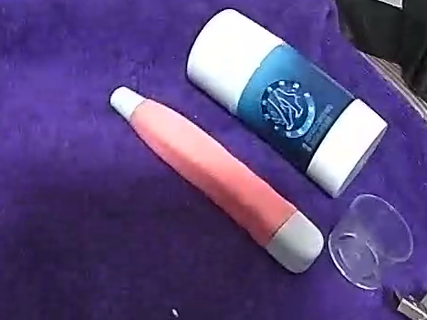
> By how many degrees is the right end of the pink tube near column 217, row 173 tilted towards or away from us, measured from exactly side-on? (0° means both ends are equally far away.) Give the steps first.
Ends: right column 313, row 262; left column 113, row 92
Axis, left to right (right, down, forward): [0.75, 0.60, -0.28]
Result: towards us by 16°
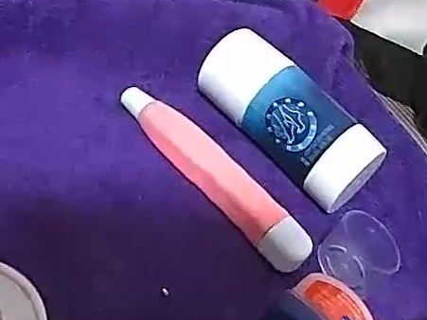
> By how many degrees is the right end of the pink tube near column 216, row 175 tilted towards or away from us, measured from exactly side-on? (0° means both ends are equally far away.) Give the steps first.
Ends: right column 303, row 264; left column 123, row 91
Axis, left to right (right, down, forward): [0.69, 0.65, -0.32]
Result: towards us by 18°
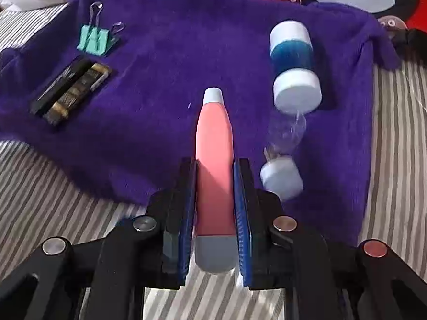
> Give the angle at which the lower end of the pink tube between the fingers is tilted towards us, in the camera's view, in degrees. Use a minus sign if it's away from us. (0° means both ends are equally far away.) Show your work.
Ends: lower column 215, row 272; upper column 214, row 87
Axis, upper to lower (right, down, forward): [0.00, 0.93, -0.37]
Result: 20
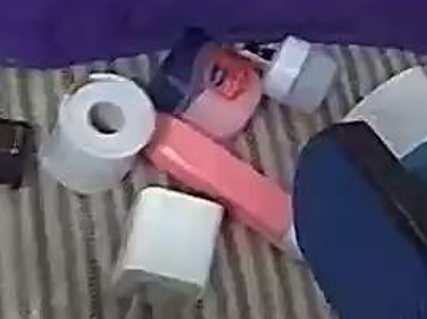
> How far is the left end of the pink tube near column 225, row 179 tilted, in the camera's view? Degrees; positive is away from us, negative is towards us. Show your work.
Ends: left column 151, row 128; right column 299, row 230
Axis, right to left (right, down, forward): [-0.82, -0.57, -0.02]
Result: -2
